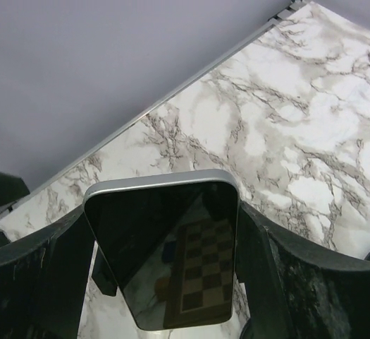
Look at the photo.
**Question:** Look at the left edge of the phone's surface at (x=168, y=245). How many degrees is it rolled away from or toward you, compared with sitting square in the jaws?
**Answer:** 1 degree toward me

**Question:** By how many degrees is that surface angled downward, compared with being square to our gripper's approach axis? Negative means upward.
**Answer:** -13

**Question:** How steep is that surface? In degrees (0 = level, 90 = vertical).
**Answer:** 63 degrees

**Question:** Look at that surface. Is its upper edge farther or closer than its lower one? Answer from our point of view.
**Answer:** closer

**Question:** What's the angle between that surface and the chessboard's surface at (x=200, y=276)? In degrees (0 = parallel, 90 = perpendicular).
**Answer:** 1 degree

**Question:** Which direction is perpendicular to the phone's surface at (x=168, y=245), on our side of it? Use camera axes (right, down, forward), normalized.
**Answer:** [0.04, 0.60, -0.80]

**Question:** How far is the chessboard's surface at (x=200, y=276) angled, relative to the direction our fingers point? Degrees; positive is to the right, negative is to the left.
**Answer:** 0

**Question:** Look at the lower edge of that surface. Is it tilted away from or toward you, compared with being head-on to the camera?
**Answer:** away from me

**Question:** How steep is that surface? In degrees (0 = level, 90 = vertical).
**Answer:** 63 degrees

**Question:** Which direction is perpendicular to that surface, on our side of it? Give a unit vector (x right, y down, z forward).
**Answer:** [0.03, 0.59, -0.81]

